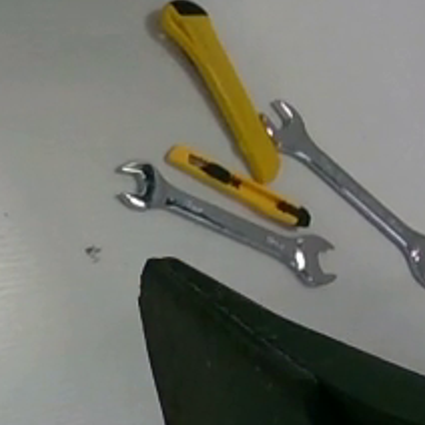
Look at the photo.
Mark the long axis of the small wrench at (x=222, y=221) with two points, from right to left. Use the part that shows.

(x=338, y=271) and (x=116, y=175)

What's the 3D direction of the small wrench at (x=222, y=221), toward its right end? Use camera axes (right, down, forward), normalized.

(0.78, 0.35, 0.53)

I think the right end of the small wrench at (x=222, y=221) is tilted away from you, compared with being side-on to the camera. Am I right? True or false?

true

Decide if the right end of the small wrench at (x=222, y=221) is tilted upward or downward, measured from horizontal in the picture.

down

